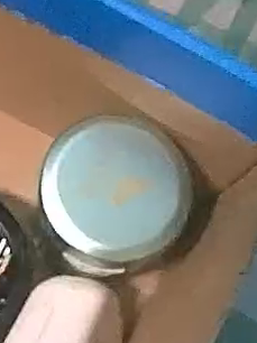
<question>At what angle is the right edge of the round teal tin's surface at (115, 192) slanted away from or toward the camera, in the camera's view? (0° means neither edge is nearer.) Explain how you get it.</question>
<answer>Normal (right, down, forward): x=0.12, y=-0.24, z=-0.96
Result: away by 6°</answer>
